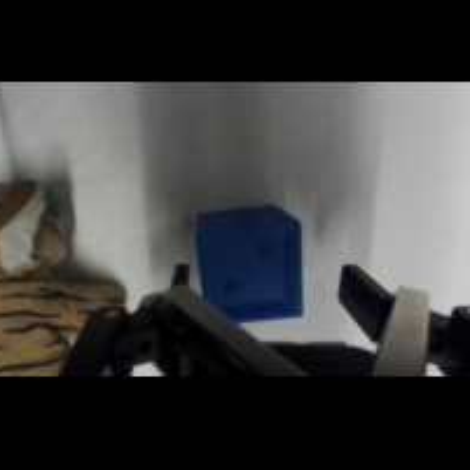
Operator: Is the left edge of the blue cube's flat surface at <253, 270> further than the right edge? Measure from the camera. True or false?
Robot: False.
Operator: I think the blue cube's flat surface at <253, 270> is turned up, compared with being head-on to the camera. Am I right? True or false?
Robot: False.
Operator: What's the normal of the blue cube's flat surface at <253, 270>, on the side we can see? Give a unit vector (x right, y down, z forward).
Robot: (0.12, 0.22, -0.97)
